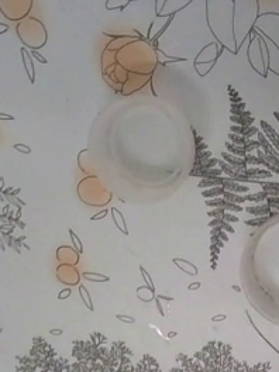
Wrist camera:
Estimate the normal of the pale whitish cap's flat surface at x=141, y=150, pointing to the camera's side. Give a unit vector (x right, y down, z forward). [-0.40, 0.26, -0.88]
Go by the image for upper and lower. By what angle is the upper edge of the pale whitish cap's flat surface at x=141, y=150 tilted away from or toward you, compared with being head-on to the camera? toward me by 13 deg
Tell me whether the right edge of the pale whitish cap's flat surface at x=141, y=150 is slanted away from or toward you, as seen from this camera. toward me
